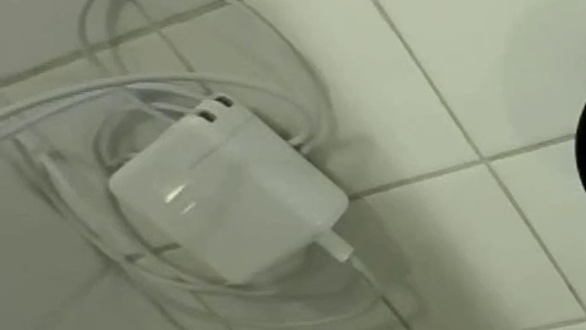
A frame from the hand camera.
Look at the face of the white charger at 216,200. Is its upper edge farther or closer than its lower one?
Closer
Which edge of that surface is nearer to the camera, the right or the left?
The right edge
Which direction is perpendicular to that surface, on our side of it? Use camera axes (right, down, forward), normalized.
(-0.44, 0.57, -0.70)
